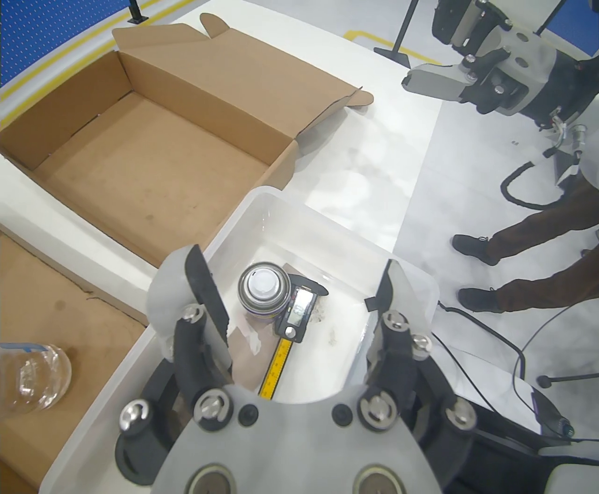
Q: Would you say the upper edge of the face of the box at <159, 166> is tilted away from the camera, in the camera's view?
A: yes
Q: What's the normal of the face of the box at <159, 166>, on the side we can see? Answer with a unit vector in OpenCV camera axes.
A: x=0.14, y=-0.36, z=-0.92
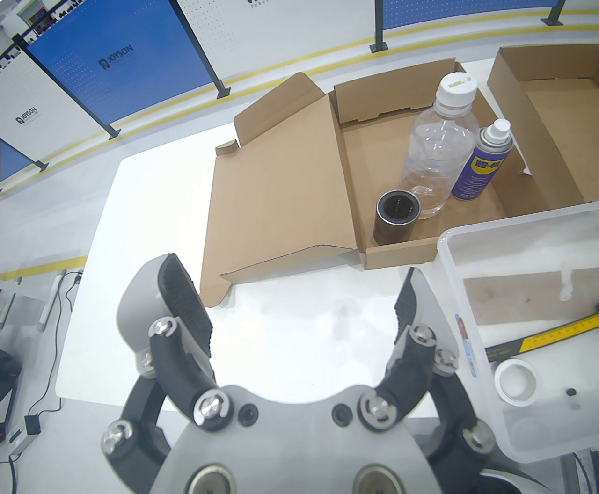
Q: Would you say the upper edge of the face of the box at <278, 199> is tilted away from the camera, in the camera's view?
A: yes
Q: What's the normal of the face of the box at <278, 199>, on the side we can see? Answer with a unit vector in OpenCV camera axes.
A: x=-0.47, y=-0.36, z=-0.80
